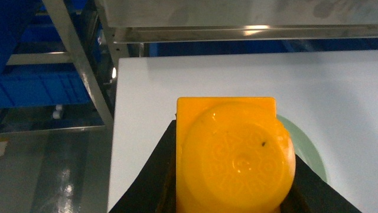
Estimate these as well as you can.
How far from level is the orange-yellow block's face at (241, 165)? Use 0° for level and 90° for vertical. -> 23°
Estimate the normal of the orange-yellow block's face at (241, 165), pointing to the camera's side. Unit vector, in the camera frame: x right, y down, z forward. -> (-0.02, -0.12, -0.99)
